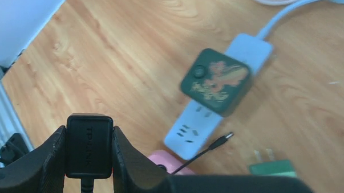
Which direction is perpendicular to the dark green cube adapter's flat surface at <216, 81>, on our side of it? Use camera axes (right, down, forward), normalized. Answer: x=-0.29, y=-0.15, z=-0.94
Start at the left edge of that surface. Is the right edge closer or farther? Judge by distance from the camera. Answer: closer
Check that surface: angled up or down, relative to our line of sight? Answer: up
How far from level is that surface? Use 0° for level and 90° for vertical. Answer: 2 degrees
